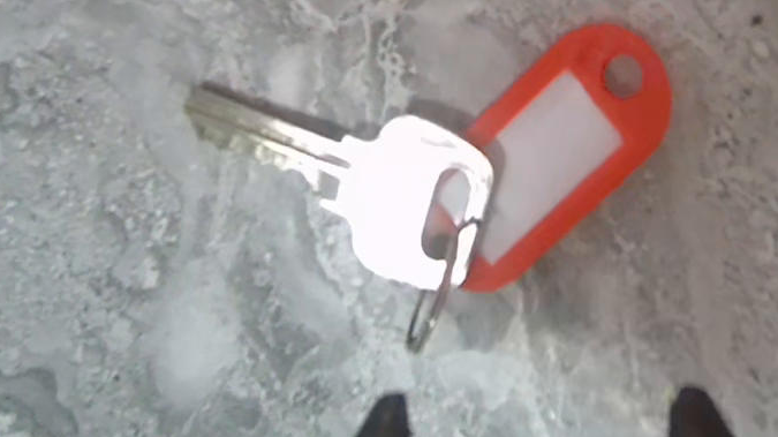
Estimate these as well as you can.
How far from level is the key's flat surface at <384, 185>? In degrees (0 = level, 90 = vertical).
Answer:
1 degree
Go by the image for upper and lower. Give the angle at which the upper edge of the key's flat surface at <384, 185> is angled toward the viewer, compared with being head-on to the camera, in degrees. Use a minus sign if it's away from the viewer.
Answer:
19
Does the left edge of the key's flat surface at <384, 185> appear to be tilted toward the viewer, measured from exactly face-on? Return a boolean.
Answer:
false
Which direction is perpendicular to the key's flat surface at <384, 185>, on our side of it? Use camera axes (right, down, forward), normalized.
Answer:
(-0.30, 0.34, -0.89)
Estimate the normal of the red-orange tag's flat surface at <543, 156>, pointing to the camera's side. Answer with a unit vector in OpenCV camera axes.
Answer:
(-0.29, 0.36, -0.89)
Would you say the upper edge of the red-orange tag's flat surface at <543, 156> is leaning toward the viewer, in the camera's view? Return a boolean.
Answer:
true
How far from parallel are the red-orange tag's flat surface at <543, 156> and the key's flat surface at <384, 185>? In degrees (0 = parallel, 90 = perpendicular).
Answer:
1 degree
